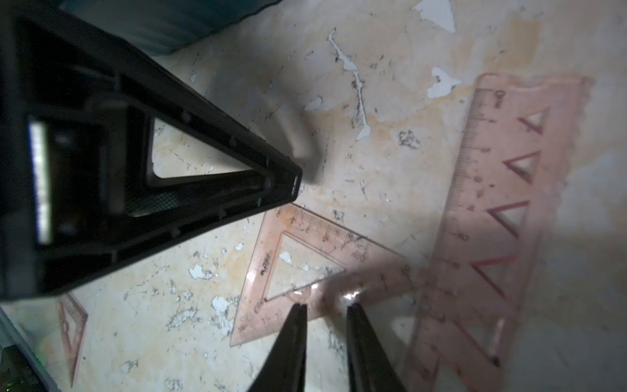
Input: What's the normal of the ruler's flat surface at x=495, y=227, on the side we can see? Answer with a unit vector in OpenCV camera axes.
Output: x=-0.48, y=-0.03, z=-0.88
